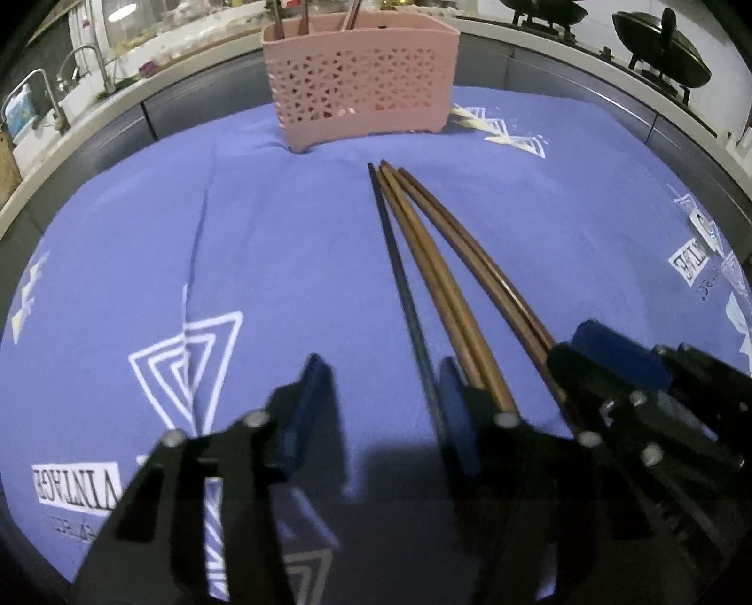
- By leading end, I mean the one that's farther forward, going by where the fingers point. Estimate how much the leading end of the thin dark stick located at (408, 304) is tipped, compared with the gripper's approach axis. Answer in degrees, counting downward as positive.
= -44
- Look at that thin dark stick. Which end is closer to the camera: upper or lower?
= Lower.
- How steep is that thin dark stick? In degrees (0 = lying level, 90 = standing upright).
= 0°.
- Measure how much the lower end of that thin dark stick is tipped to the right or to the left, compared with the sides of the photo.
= 15° right.
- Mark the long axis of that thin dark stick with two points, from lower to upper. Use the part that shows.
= (443, 445) and (368, 163)
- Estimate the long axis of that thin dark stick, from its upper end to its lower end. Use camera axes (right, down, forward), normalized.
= x=0.17, y=0.85, z=-0.50
